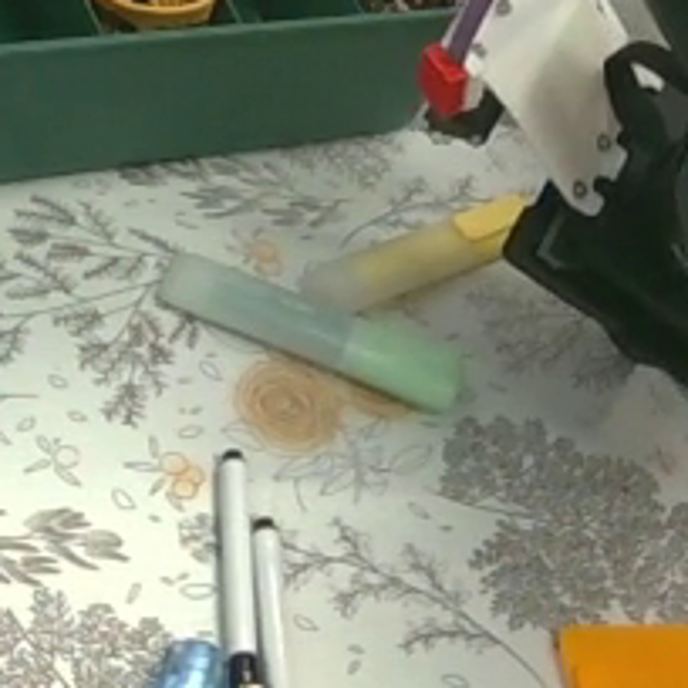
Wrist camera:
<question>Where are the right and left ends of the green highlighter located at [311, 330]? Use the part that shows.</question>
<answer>[460, 385] and [164, 275]</answer>
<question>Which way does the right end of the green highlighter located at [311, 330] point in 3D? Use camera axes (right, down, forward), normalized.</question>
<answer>x=0.94, y=0.34, z=0.03</answer>
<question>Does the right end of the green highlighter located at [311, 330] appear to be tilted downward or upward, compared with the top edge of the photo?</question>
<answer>down</answer>
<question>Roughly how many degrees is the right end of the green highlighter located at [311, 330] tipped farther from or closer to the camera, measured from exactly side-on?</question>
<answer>0°</answer>
